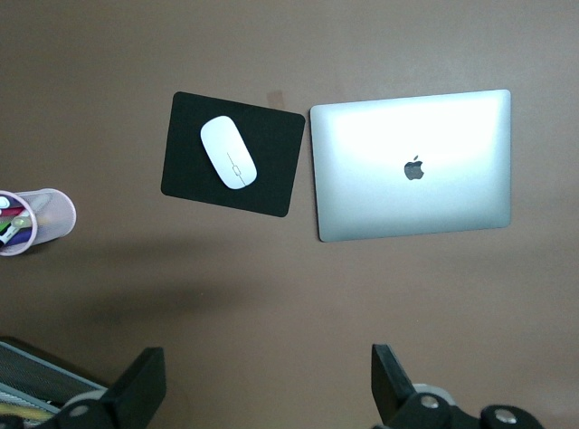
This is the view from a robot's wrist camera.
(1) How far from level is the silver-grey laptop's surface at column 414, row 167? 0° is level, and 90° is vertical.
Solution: 0°
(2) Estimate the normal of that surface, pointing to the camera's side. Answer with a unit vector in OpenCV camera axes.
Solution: (-0.02, 0.13, -0.99)
